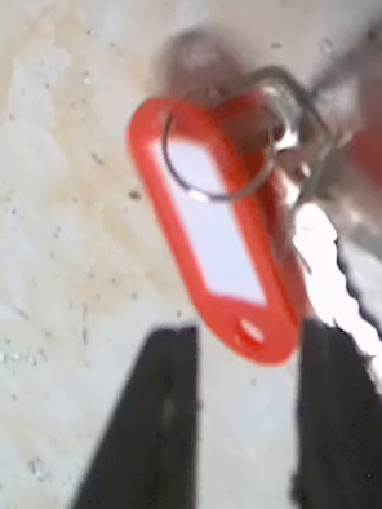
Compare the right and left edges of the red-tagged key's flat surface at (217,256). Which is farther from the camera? The left edge
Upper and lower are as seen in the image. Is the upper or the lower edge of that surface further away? The lower edge
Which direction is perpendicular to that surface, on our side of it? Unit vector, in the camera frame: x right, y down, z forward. (-0.47, 0.64, -0.60)
